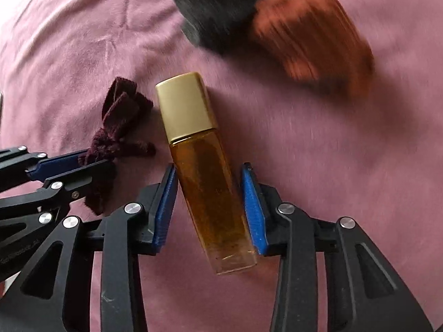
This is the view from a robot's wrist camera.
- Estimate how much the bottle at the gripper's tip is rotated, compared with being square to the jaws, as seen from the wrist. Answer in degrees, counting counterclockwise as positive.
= 20
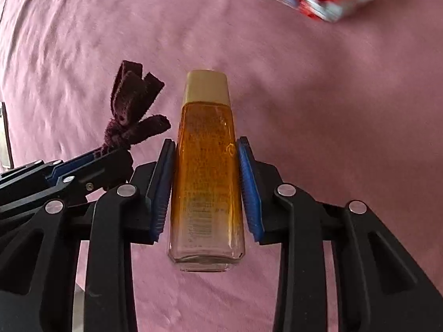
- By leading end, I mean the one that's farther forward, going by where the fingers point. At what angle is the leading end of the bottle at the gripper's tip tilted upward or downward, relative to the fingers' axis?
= Upward by 24°
